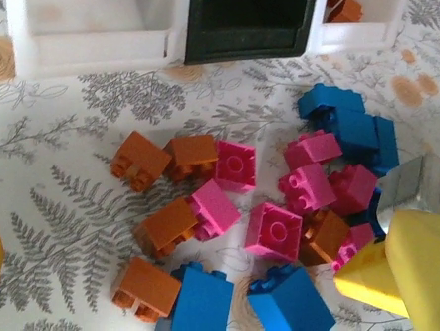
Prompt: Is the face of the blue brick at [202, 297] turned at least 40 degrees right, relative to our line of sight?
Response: No.

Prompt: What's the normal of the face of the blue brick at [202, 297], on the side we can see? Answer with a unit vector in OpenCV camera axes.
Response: (0.40, -0.32, -0.86)

